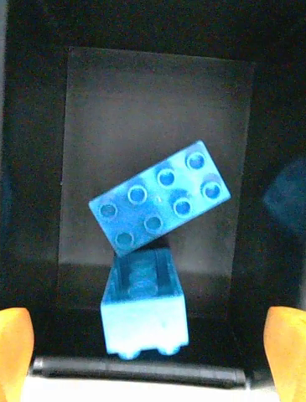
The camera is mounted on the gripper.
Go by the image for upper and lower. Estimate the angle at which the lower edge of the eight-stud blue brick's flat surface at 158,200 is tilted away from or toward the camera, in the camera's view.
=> 5° away
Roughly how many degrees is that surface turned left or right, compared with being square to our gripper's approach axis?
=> 2° right
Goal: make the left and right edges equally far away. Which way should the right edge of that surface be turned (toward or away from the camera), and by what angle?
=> turn it 4° toward the camera
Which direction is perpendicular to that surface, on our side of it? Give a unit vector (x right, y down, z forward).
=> [0.05, 0.10, -0.99]
